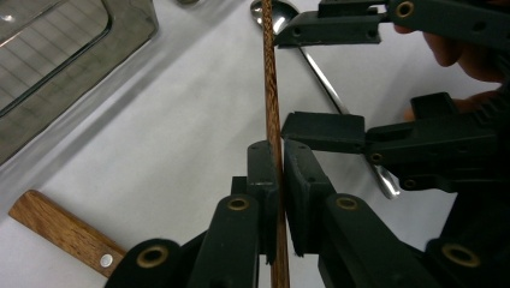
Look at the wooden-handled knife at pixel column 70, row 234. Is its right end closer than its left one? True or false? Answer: true
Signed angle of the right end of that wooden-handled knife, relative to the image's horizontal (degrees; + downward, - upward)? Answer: 33
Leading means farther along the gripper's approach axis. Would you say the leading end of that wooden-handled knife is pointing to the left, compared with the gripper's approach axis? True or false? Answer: true
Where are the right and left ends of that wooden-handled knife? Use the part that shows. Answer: column 117, row 265 and column 17, row 199
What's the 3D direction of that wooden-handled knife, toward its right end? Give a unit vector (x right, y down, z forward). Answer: [0.88, 0.46, -0.14]
